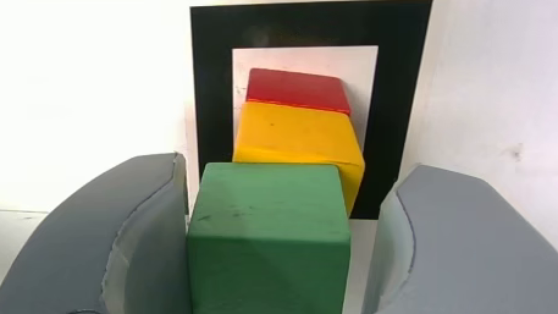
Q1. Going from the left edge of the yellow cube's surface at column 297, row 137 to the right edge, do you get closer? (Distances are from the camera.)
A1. No

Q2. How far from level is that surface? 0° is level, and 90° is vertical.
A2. 89 deg

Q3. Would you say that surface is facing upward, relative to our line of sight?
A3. Yes

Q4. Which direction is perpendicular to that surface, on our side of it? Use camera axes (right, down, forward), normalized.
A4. [0.13, -0.88, -0.46]

